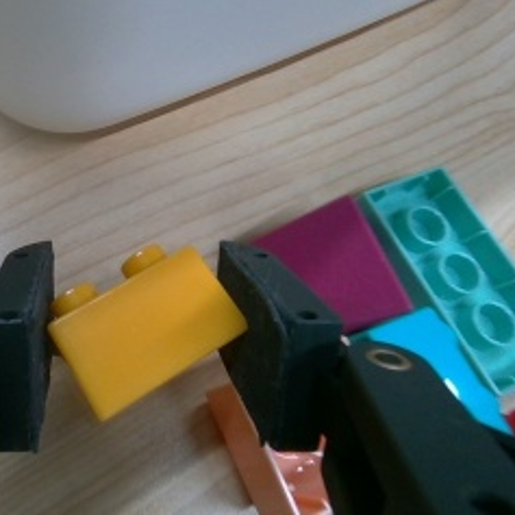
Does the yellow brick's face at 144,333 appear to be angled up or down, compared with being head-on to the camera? up
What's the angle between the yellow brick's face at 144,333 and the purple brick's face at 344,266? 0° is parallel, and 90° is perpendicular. 35°
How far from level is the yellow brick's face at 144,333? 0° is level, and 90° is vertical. 7°
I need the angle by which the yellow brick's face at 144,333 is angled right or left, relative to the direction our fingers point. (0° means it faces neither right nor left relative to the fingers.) 0°
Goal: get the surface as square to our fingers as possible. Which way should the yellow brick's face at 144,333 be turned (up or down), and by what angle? turn it 38° down
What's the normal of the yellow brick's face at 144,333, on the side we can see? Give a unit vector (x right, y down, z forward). (0.31, -0.35, -0.88)
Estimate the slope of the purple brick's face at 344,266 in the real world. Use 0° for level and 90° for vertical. 42°
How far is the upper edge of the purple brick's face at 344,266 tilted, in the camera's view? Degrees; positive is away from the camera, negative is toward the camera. 8
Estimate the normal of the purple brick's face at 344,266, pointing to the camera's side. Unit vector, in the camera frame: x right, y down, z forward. (-0.25, -0.15, -0.96)
